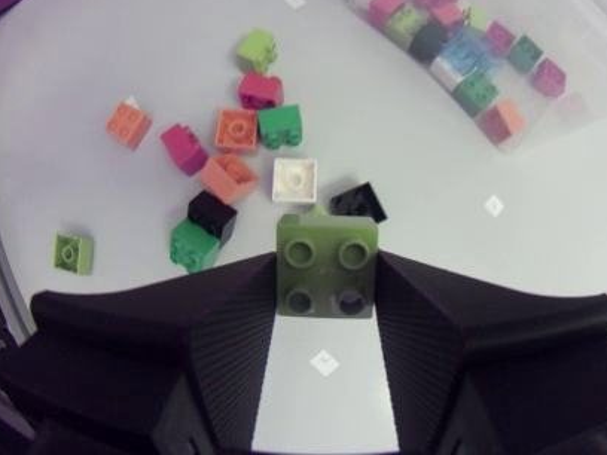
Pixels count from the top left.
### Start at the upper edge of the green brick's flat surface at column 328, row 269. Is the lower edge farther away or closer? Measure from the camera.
farther away

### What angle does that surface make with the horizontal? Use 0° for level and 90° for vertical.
18°

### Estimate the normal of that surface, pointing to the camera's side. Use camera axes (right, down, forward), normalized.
[-0.12, 0.17, -0.98]

